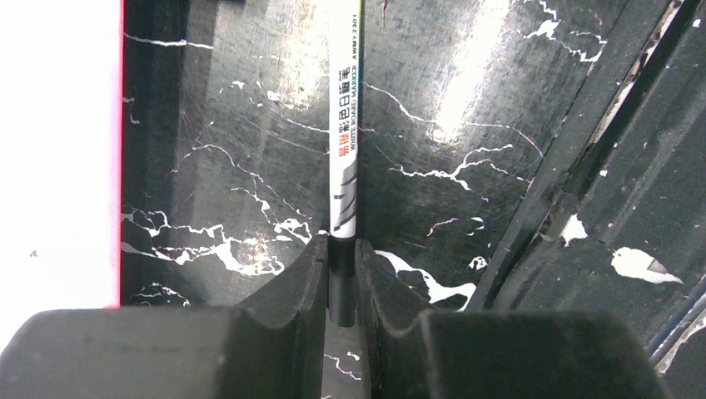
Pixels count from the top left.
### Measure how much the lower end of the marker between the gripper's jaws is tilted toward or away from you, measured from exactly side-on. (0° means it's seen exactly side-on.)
18° away

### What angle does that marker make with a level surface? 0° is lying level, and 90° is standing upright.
0°

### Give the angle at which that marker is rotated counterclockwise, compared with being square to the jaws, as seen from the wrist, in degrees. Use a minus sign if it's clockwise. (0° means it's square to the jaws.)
-1

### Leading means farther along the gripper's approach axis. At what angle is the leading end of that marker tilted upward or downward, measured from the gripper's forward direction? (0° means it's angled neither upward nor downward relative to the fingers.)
60° up

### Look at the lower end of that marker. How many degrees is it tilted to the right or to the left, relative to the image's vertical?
1° left

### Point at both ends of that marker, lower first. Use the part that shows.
(x=341, y=326) and (x=345, y=0)

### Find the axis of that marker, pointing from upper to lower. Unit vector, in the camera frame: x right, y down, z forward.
(-0.02, 0.94, 0.33)

